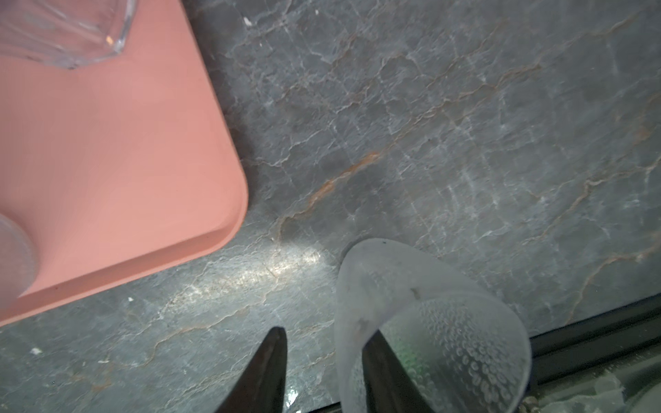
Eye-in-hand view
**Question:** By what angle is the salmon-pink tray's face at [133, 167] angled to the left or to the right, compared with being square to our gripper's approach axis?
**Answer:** to the right by 4 degrees

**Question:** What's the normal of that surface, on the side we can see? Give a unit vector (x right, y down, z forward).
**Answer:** x=0.11, y=0.24, z=-0.97

